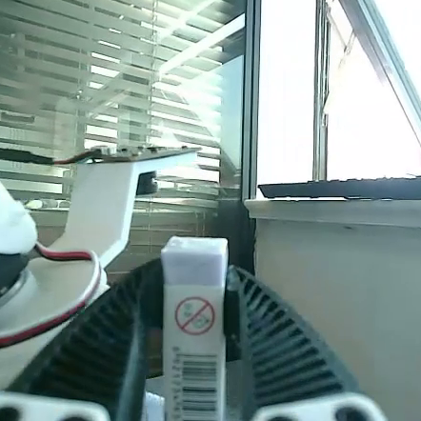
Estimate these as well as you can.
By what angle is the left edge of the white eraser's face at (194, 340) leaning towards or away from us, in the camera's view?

away by 6 degrees

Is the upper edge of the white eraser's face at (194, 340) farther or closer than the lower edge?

closer

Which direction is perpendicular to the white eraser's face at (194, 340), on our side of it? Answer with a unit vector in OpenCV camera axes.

(-0.05, 0.20, -0.98)

